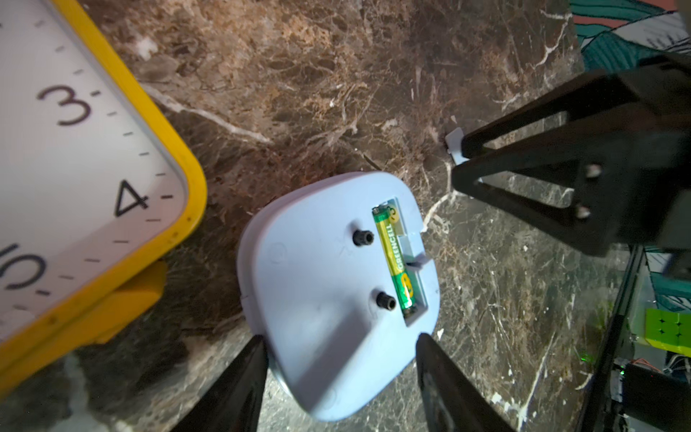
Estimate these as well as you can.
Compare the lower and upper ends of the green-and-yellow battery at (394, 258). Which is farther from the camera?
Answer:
Lower
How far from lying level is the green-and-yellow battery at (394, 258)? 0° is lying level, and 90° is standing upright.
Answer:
1°
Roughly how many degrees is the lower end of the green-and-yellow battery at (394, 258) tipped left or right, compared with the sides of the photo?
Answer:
Right by 17°
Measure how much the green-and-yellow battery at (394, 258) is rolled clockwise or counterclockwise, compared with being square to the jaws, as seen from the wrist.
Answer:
Counterclockwise by 20°
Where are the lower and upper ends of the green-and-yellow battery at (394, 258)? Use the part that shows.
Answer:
(412, 315) and (378, 206)
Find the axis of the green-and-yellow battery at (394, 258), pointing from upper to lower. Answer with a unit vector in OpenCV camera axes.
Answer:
(0.33, 0.93, 0.14)
